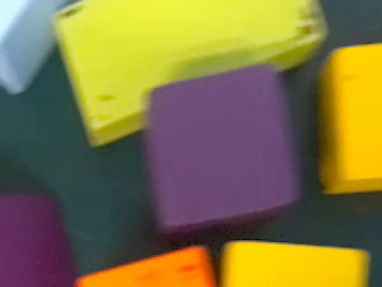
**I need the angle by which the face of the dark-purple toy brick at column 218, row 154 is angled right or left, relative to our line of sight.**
Right by 5 degrees.

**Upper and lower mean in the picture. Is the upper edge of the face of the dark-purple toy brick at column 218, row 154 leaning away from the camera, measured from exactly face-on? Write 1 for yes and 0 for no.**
1

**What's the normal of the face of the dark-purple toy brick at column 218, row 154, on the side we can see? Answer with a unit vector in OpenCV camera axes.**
(0.05, -0.29, -0.96)

